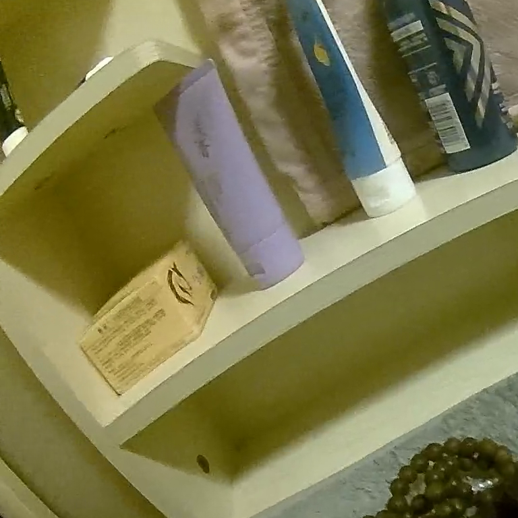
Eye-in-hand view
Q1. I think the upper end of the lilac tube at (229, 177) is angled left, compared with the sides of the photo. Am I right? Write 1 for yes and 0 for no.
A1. 1

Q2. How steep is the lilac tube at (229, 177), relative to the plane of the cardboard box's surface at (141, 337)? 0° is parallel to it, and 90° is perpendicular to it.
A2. 4 degrees

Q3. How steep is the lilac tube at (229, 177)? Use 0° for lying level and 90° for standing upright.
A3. 88 degrees

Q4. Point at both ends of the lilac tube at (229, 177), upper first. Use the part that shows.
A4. (181, 76) and (285, 278)

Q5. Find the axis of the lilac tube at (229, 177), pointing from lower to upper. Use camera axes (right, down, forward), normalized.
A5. [-0.52, -0.84, -0.16]

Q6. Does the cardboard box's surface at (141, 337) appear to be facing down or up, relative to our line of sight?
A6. down

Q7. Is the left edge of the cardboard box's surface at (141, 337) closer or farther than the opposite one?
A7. farther

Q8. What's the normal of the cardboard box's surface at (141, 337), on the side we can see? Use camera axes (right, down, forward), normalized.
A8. [-0.13, 0.18, -0.98]

